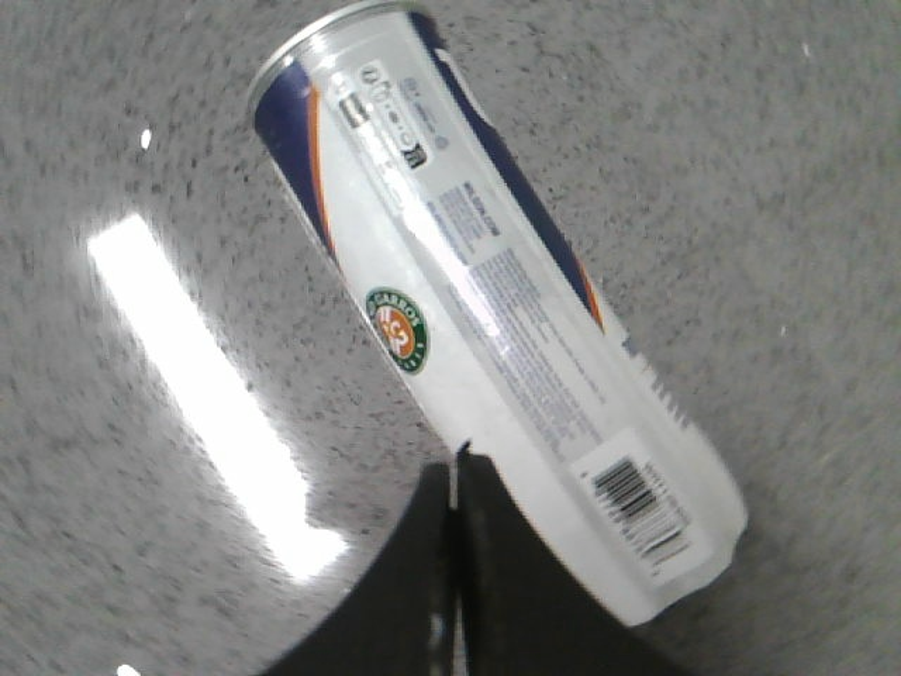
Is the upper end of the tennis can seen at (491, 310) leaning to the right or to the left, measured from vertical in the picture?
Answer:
left
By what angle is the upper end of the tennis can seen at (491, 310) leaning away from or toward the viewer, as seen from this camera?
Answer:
away by 4 degrees
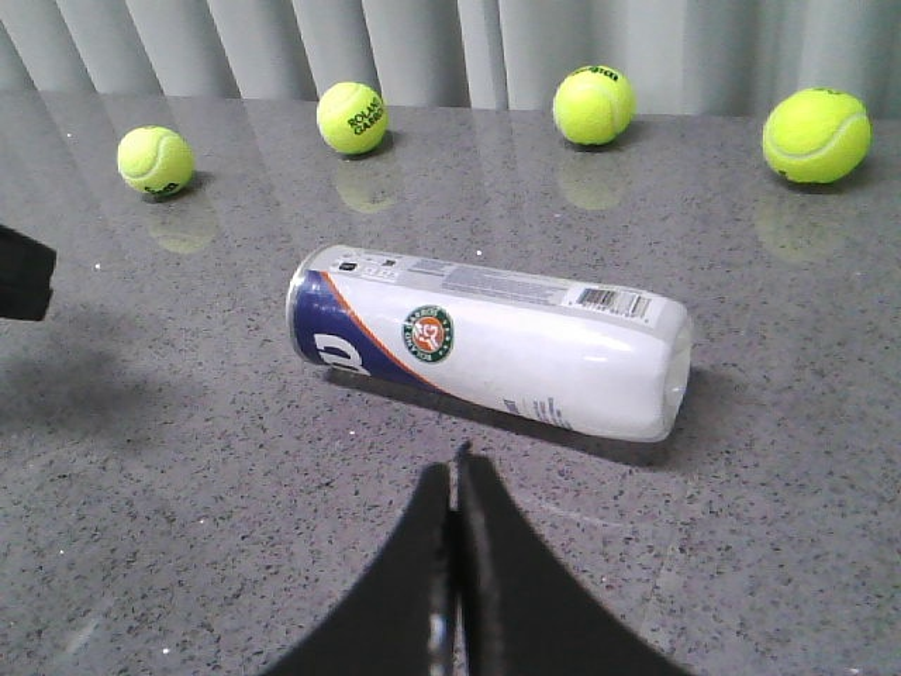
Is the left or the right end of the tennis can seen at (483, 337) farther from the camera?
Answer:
left
